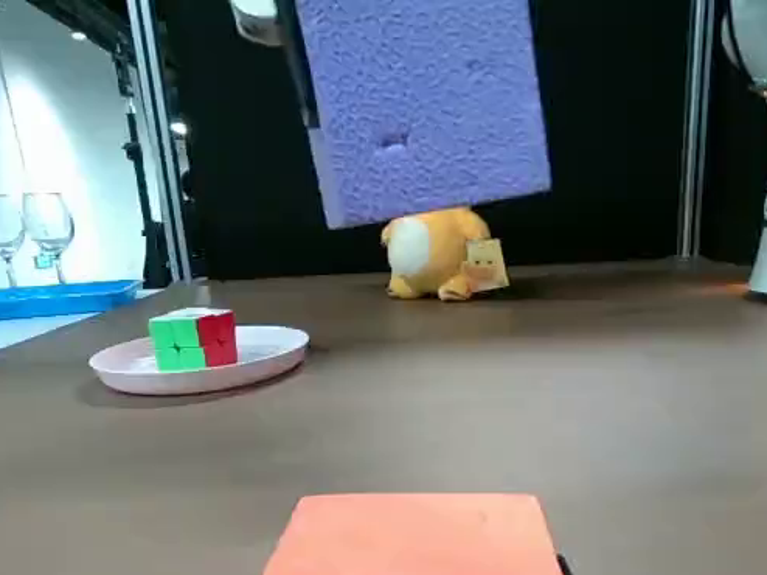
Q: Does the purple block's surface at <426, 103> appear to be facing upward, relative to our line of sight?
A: Yes
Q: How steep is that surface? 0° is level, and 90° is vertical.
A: 75 deg
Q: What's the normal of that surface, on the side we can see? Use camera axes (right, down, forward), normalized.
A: x=-0.10, y=-0.14, z=-0.99
